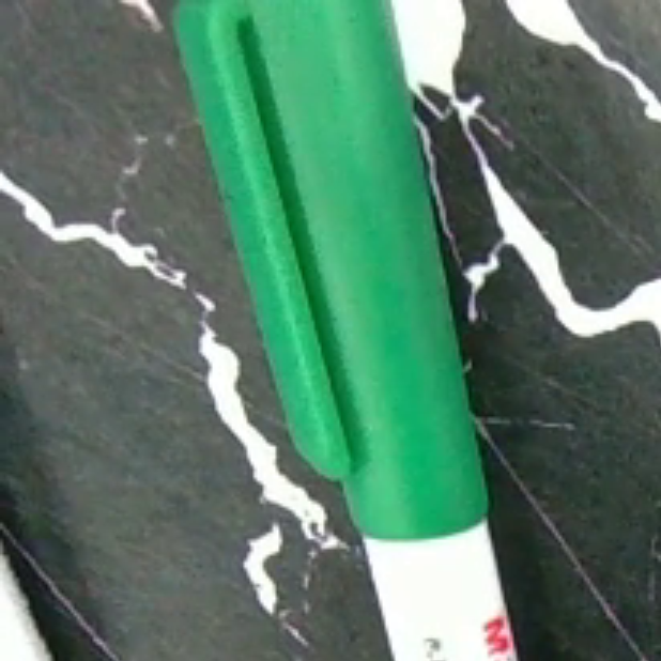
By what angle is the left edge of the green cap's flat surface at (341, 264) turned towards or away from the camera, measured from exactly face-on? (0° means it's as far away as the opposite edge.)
1° towards the camera.

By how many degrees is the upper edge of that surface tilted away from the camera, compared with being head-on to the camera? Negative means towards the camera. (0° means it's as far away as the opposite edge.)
-7

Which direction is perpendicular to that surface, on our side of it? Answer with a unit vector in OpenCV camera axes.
[0.00, 0.16, -0.99]

